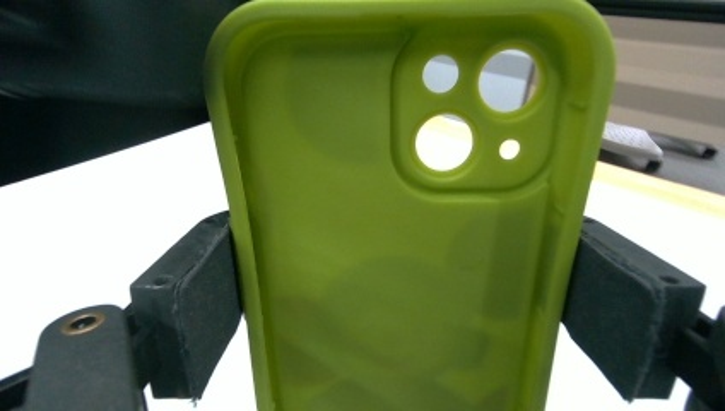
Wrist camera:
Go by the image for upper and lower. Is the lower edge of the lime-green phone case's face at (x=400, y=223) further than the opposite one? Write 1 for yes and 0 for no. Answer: 1
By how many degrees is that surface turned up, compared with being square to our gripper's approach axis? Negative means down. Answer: -2
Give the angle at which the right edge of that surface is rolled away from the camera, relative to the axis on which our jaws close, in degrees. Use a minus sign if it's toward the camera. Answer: 2
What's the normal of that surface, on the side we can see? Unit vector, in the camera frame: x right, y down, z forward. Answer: [0.04, 0.34, -0.94]
